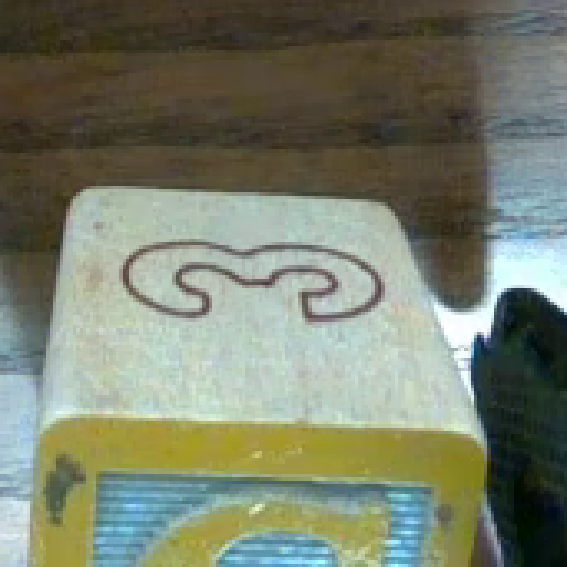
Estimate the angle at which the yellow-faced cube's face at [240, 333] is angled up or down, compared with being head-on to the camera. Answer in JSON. {"direction": "up", "degrees": 54}
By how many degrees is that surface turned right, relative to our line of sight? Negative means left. 6
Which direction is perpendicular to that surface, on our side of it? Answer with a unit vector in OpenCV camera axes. (0.08, -0.83, -0.56)
